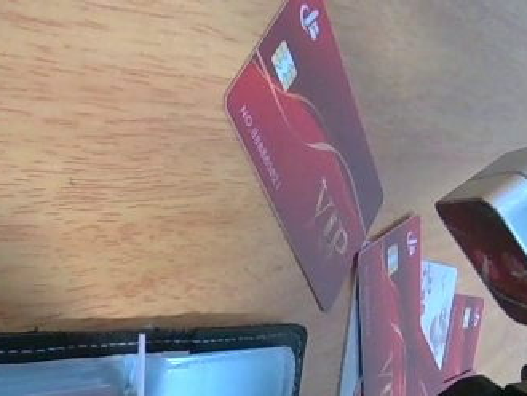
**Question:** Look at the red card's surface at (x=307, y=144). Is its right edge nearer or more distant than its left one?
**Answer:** More distant.

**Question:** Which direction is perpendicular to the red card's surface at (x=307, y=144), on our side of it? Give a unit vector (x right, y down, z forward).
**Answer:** x=0.84, y=0.00, z=-0.54

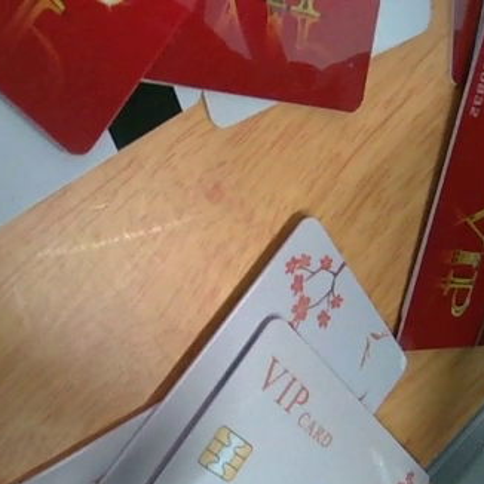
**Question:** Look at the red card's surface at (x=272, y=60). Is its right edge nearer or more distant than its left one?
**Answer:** More distant.

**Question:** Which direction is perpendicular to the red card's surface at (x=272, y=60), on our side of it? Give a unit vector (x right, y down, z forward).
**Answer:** x=0.63, y=0.16, z=-0.76

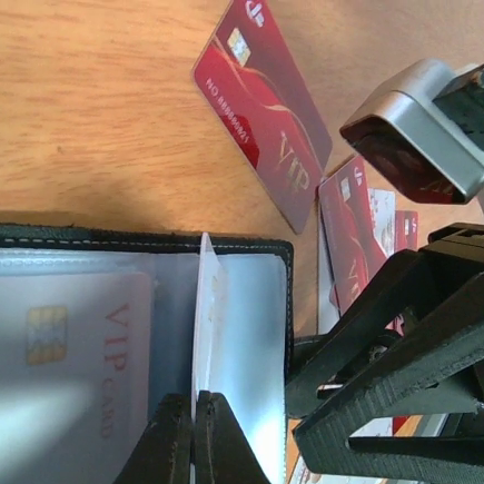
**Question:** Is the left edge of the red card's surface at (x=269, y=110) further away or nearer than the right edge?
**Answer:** Nearer.

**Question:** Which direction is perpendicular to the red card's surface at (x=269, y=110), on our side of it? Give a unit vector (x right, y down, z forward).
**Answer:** x=0.82, y=0.02, z=-0.58

